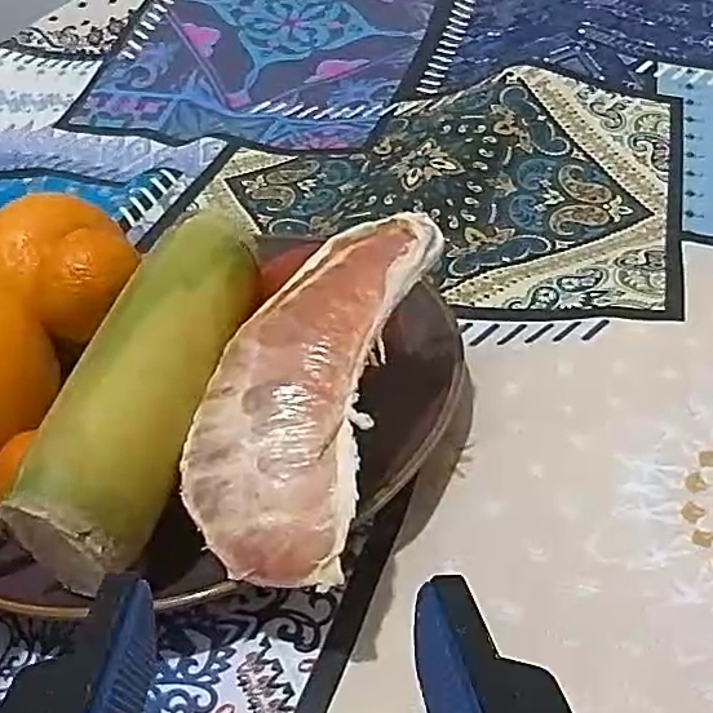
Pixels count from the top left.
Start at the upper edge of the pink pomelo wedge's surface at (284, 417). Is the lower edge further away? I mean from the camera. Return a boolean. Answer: false
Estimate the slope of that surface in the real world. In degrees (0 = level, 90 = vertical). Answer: 14 degrees
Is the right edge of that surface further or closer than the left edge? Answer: closer
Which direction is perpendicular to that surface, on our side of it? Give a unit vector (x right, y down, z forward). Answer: (-0.25, -0.54, -0.80)
